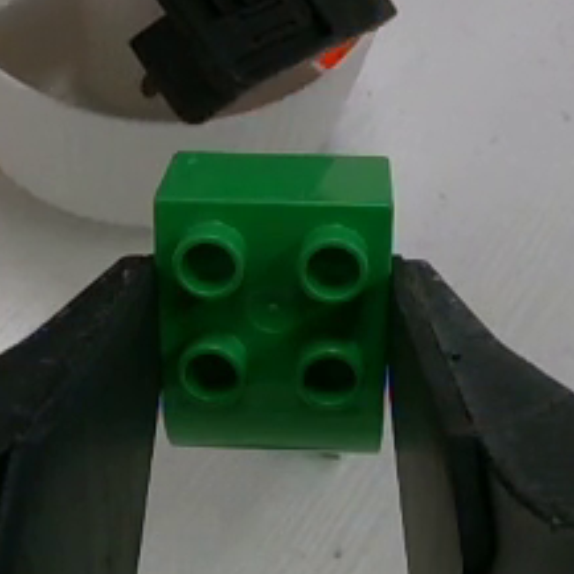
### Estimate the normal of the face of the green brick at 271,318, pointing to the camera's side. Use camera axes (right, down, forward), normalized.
x=-0.02, y=0.40, z=-0.92

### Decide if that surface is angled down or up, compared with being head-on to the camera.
Down

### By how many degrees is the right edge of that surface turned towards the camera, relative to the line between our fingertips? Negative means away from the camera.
0

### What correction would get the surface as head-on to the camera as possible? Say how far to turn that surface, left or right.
Turn it right by 2°

